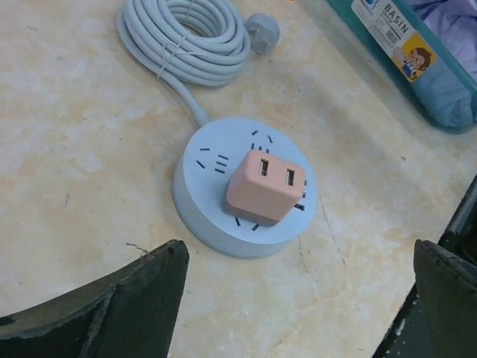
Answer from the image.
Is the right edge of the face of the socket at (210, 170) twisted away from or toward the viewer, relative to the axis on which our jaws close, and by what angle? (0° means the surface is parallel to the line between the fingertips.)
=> 29 deg away.
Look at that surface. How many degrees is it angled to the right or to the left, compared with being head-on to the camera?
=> 21 deg right.
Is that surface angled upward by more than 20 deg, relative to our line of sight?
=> Yep.
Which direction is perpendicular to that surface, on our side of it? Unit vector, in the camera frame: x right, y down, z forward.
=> (0.36, -0.49, -0.80)
